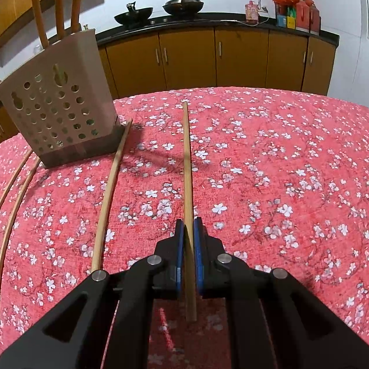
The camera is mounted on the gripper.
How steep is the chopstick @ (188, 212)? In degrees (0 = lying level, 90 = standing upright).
1°
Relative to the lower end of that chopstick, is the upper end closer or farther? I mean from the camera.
farther
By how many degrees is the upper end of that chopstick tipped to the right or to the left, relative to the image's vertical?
1° left
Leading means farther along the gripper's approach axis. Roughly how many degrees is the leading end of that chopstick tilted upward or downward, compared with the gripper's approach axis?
34° up
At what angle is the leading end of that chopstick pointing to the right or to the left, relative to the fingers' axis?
1° left
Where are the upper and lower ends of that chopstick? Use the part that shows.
(186, 101) and (191, 321)
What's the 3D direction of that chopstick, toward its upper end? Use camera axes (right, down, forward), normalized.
[0.00, -0.77, 0.64]
